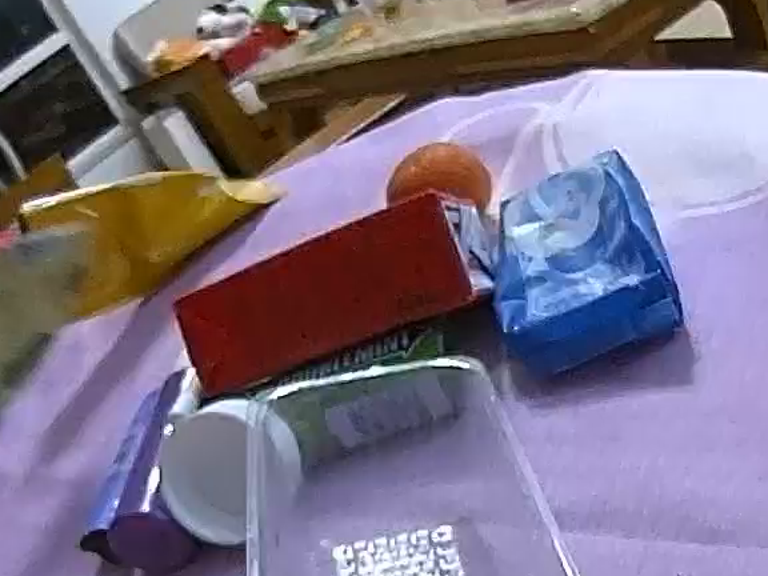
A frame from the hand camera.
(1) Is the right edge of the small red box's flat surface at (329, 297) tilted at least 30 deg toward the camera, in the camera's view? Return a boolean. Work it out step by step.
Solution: Normal (right, down, forward): (-0.17, -0.03, -0.98)
Result: false
